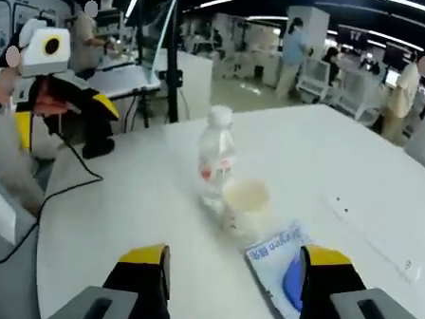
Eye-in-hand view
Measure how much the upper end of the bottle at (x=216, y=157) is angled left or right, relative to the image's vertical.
right by 6 degrees
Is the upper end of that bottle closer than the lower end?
yes
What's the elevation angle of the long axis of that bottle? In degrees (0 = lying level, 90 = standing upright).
82 degrees
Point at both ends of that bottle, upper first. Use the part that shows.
(x=222, y=106) and (x=210, y=208)
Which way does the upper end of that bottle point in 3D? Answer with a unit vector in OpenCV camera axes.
(0.09, -0.87, -0.48)
